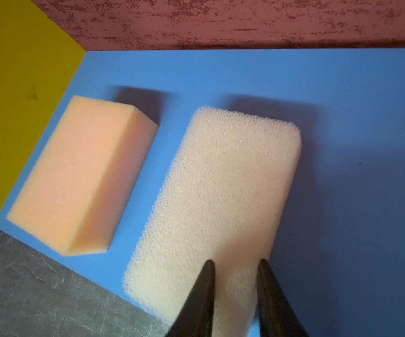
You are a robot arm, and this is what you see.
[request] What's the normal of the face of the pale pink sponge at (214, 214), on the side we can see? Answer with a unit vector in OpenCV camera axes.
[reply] [-0.41, -0.30, -0.86]
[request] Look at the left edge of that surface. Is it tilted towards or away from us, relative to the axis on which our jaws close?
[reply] Away.
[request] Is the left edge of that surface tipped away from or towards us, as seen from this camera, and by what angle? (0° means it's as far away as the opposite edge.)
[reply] 21 degrees away.
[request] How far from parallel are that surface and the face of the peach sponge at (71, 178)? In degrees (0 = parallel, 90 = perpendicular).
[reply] 1 degree.
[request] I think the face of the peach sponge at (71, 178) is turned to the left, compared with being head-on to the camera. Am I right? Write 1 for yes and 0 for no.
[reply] 1
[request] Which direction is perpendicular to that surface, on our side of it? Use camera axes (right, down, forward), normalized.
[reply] [-0.39, -0.30, -0.87]
